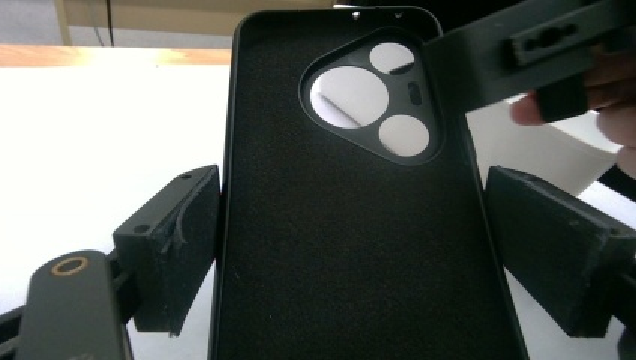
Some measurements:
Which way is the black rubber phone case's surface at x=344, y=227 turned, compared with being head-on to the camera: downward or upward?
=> Up.
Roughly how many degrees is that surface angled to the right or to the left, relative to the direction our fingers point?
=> Right by 1 degree.
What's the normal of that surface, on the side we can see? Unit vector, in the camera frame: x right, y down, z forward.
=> [0.02, -0.42, -0.91]
